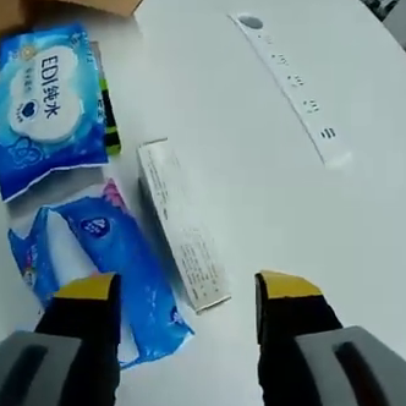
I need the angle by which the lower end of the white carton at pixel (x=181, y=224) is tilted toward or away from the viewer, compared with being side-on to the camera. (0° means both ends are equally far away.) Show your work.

Ends: lower (x=214, y=305); upper (x=149, y=142)
Axis, upper to lower (right, down, forward): [0.39, 0.91, -0.15]
Result: 7 degrees toward.

